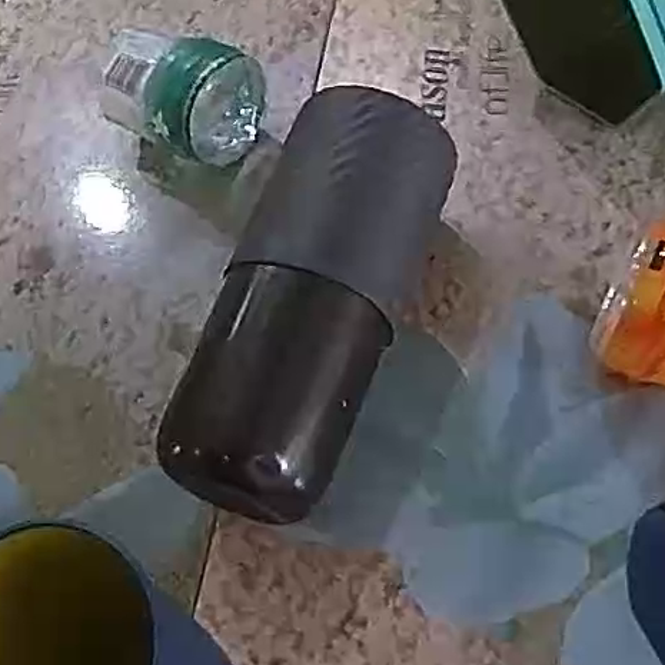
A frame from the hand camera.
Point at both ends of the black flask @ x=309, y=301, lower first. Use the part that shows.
x=223, y=507 and x=393, y=94

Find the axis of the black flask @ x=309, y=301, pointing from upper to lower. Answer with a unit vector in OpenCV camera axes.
(-0.35, 0.88, -0.32)

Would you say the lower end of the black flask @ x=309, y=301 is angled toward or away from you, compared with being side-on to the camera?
Toward me.

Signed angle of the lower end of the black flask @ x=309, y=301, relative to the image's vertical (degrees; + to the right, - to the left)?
-22

